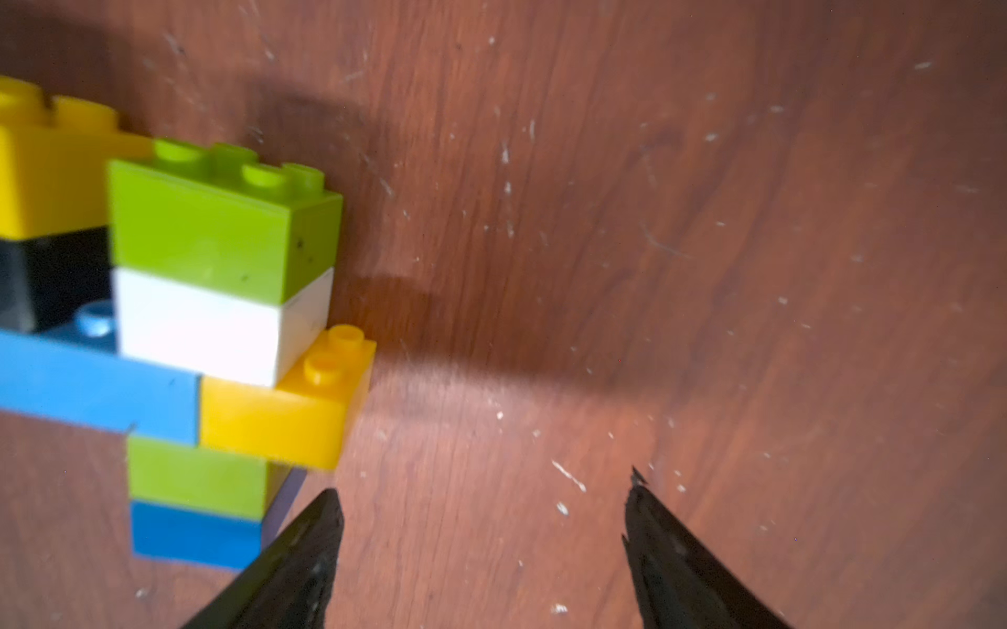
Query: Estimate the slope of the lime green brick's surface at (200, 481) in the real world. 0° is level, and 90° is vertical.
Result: 2°.
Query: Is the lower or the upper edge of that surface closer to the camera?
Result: The upper edge.
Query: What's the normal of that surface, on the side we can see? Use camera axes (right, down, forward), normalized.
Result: [0.07, 0.33, -0.94]
